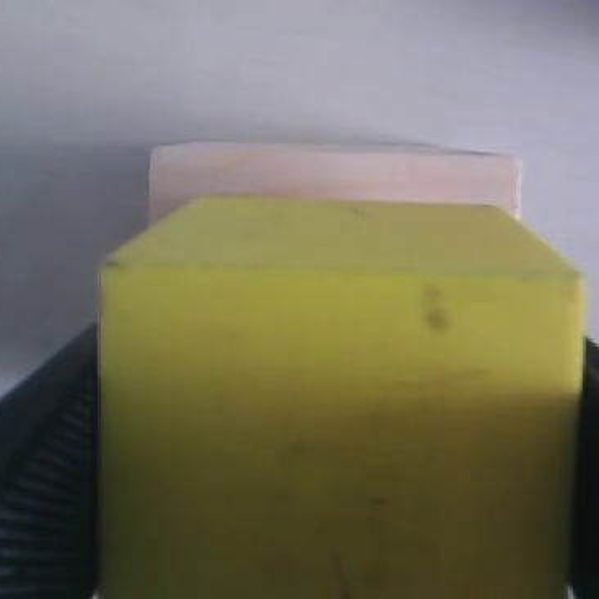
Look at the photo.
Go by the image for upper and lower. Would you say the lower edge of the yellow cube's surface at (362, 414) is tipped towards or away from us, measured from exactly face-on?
Away.

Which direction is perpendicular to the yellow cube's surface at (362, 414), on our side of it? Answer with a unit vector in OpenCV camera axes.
(-0.06, 0.23, -0.97)

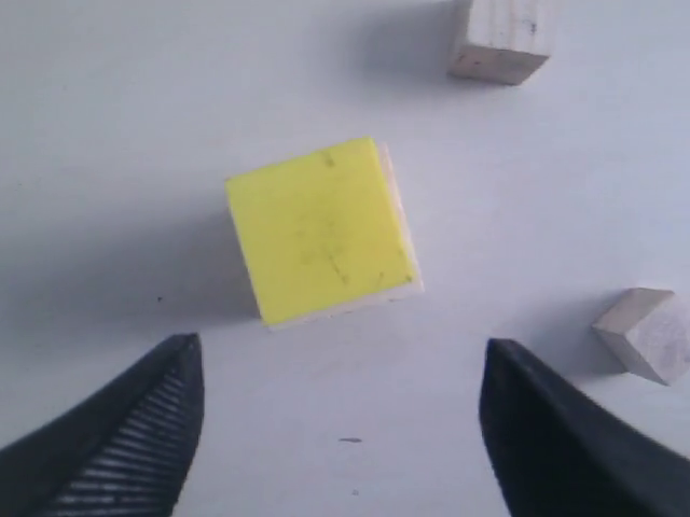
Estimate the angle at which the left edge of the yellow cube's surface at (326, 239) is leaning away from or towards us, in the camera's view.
3 deg away.

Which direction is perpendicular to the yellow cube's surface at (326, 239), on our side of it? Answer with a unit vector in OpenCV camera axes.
(-0.01, 0.01, -1.00)

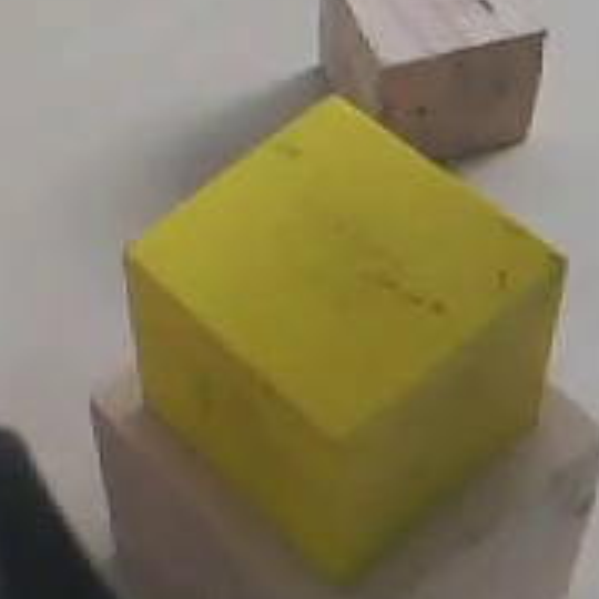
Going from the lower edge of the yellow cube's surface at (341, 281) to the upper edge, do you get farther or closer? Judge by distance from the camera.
Farther.

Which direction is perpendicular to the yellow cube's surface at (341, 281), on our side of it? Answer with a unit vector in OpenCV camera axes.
(0.01, -0.56, -0.83)

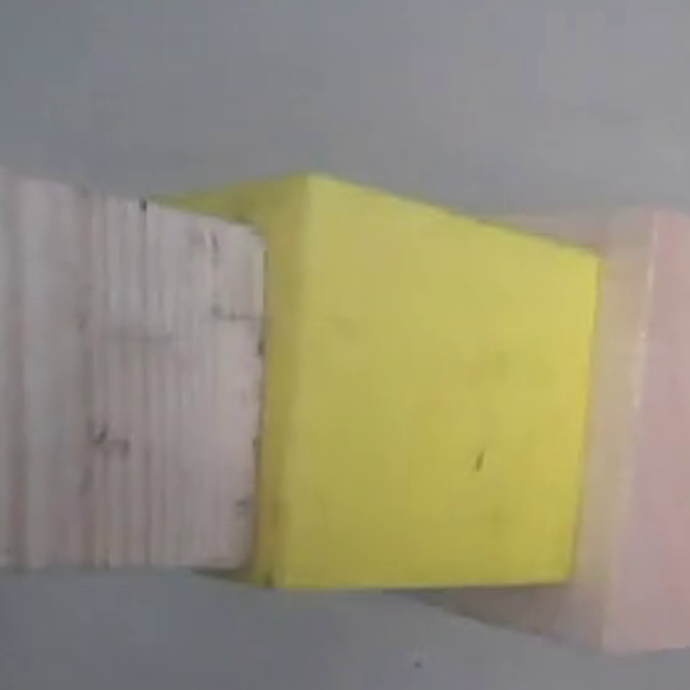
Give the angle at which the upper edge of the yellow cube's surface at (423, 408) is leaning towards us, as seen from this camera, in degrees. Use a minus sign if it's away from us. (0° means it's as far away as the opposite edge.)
5

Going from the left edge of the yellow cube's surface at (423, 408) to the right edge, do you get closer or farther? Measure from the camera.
Farther.

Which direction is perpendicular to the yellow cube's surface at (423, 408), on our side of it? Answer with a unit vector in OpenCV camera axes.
(0.53, 0.04, -0.84)

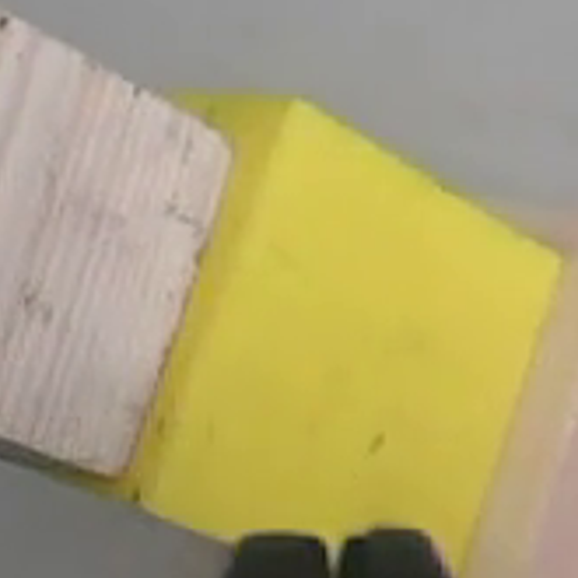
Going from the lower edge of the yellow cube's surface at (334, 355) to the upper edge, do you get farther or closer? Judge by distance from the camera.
Closer.

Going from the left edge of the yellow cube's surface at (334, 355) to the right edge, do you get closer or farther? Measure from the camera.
Farther.

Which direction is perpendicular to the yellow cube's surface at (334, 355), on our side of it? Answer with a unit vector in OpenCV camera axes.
(0.57, 0.16, -0.80)

